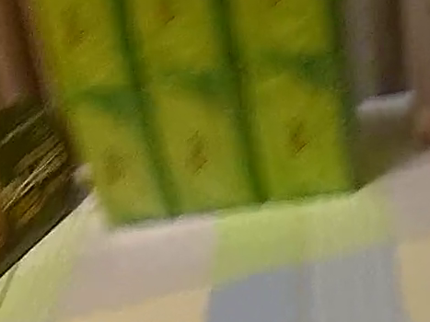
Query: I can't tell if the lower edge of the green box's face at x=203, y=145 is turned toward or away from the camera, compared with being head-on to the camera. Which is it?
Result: away
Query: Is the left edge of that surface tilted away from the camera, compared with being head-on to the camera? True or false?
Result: true
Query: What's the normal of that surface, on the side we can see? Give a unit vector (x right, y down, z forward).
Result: (-0.20, 0.47, -0.86)
